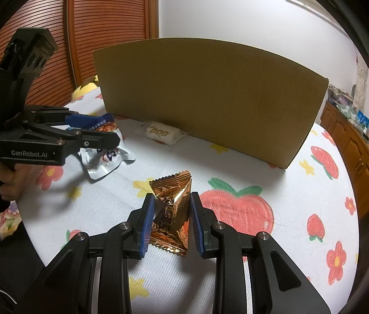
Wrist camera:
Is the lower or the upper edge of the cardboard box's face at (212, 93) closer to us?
Upper
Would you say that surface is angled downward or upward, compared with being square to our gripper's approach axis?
Down
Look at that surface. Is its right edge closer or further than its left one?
Closer
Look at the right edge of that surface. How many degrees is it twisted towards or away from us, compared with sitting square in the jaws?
29 degrees towards
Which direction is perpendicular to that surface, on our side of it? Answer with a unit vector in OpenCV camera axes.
x=-0.43, y=0.66, z=-0.62
